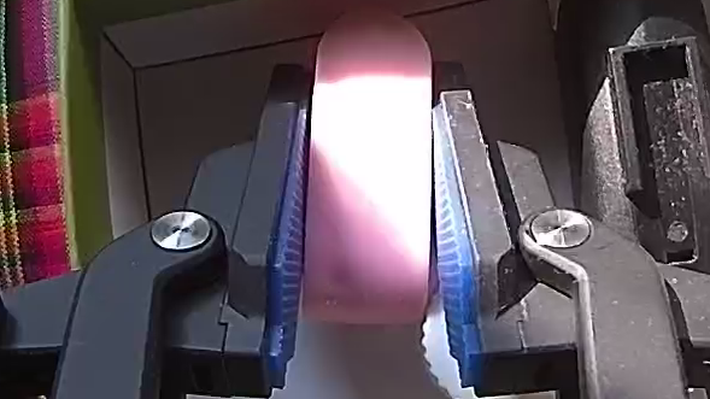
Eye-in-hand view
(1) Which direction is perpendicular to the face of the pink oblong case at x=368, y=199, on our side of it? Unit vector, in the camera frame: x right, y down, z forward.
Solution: (0.06, 0.02, -1.00)
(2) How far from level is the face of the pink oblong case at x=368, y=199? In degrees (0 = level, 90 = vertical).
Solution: 12°
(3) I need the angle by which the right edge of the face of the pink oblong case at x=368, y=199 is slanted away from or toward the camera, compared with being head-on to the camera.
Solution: 4° away from the camera
